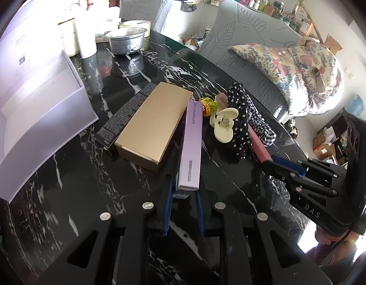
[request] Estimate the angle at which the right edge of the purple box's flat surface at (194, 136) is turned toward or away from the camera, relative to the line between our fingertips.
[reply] Away by 7°
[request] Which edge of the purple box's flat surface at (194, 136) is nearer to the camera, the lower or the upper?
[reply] Lower
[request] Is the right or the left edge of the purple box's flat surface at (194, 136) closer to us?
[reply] Left
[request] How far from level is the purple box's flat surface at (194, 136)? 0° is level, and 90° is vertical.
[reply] 2°
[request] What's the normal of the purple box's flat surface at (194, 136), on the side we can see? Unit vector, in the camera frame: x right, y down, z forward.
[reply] [0.14, -0.50, -0.86]
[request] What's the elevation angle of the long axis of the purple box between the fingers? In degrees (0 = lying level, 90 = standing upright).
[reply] 2°
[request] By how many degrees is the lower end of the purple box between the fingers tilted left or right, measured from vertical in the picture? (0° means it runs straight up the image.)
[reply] Left by 6°
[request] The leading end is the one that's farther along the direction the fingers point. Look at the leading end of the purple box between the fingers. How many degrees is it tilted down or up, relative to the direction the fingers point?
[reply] Up by 45°
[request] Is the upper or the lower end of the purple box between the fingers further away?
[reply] Upper
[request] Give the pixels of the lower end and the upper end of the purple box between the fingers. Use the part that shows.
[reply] (185, 199) and (196, 100)
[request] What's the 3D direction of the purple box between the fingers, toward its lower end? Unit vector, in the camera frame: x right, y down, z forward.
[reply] [-0.12, 0.86, -0.49]
